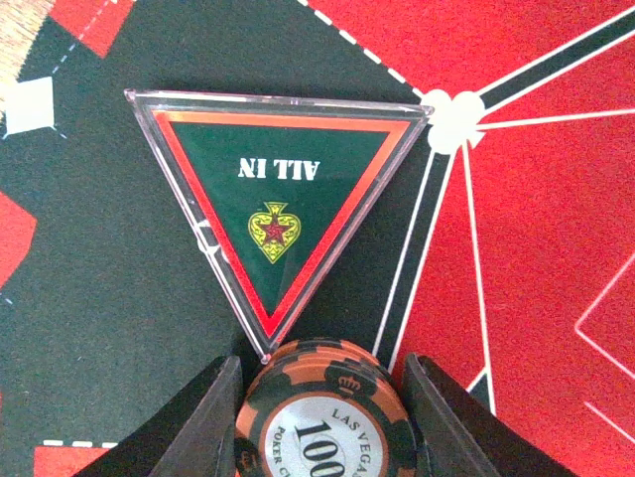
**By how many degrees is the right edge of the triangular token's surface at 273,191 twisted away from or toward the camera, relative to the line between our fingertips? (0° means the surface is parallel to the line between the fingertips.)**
0°

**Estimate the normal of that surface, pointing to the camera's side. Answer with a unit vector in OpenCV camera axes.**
(-0.01, 0.03, -1.00)

